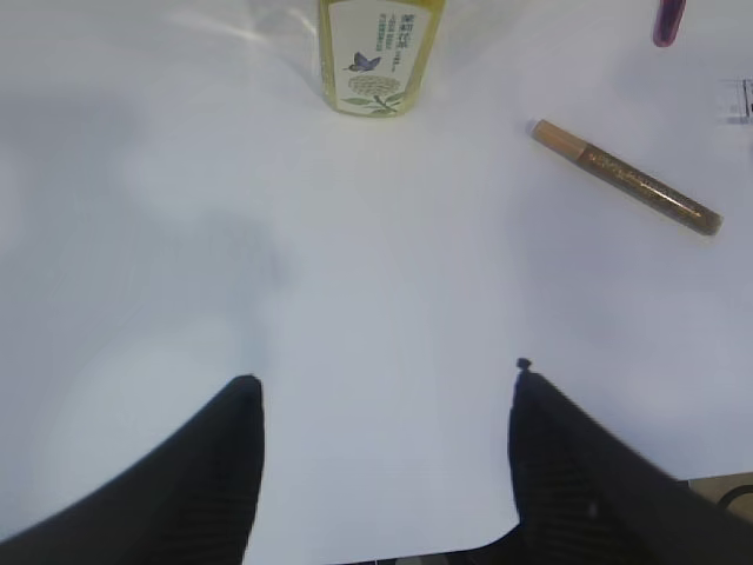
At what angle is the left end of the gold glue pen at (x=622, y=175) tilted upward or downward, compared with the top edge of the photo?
29 degrees up
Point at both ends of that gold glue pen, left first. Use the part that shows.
(x=534, y=127) and (x=718, y=229)
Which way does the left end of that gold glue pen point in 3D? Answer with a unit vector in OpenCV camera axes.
[-0.87, -0.50, 0.00]
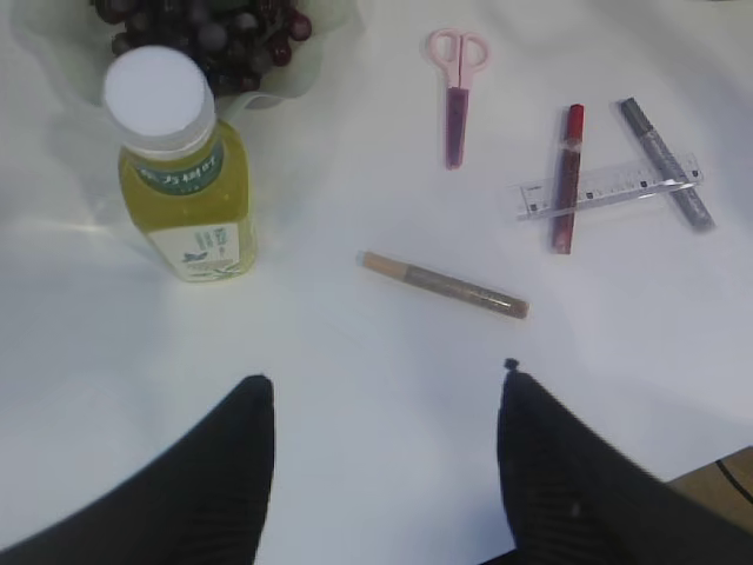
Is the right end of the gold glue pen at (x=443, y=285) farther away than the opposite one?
yes
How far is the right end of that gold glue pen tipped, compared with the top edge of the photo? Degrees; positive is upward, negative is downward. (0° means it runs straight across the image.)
-18
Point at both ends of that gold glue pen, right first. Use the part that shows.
(x=528, y=312) and (x=362, y=258)
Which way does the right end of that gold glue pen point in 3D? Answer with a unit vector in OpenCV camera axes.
[0.95, 0.30, 0.09]
